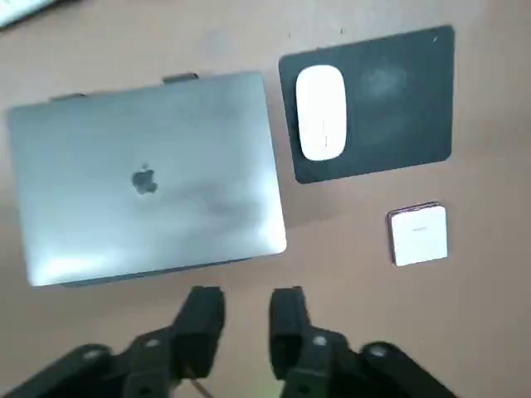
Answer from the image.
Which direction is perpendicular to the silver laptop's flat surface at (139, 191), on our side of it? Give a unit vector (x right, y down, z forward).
[-0.04, 0.02, -1.00]
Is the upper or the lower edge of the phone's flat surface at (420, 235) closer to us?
upper
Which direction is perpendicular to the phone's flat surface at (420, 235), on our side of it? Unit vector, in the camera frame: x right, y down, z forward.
[-0.05, 0.35, -0.94]
